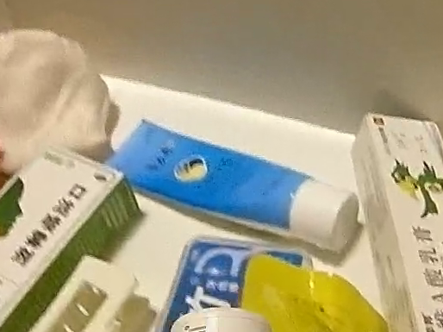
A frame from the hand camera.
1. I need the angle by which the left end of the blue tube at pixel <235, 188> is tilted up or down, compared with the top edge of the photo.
19° up
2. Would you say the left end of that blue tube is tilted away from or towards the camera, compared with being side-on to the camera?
away
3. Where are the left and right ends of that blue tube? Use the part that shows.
<113, 147> and <357, 231>
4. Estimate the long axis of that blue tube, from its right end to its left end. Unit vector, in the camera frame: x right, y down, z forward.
[-0.74, -0.23, 0.64]
